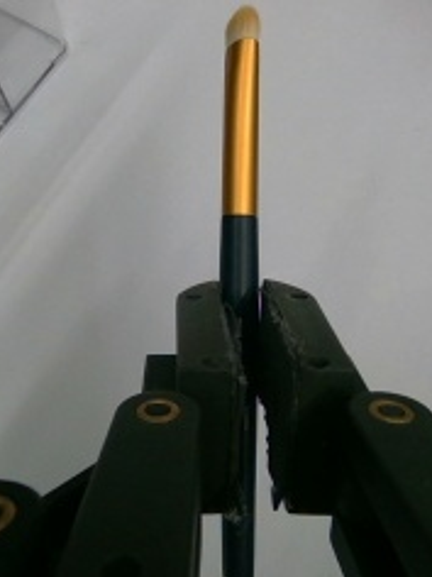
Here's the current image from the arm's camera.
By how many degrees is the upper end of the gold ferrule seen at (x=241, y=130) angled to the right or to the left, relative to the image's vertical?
To the right by 1°
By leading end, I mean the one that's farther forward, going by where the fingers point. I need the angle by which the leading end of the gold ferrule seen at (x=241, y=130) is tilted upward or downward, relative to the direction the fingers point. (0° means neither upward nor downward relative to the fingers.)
Upward by 70°
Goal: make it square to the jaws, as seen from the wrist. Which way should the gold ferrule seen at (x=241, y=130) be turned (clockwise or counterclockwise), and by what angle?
Turn it counterclockwise by 2°
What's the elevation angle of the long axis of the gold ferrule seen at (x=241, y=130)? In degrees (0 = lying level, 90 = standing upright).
14°
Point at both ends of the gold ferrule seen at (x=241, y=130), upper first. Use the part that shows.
(x=242, y=40) and (x=239, y=214)
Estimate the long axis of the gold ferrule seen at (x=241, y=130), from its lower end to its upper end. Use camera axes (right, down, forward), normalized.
(0.02, -1.00, 0.06)
